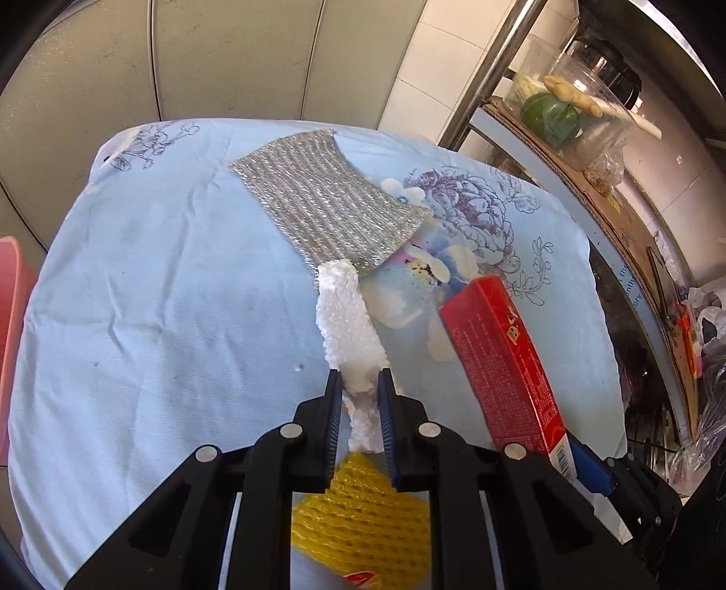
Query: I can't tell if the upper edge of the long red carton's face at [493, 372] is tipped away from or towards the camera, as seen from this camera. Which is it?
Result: towards the camera
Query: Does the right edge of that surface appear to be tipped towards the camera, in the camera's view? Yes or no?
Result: yes
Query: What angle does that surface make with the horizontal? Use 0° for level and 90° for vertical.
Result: 87 degrees
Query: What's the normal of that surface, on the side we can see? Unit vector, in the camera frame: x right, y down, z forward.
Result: x=-0.88, y=0.19, z=-0.42
